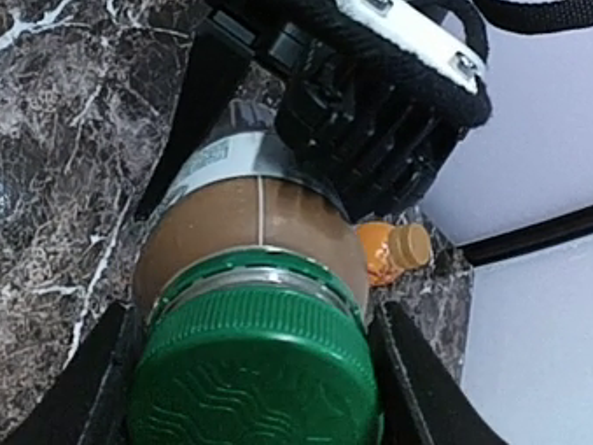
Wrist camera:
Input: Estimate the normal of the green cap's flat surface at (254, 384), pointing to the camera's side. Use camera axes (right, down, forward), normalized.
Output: (0.03, 0.30, -0.95)
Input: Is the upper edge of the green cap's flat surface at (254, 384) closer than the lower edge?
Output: Yes
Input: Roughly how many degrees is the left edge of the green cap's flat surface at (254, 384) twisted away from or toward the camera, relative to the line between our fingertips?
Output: Away from the camera by 2°
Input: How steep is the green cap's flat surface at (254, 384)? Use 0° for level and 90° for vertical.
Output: 56°
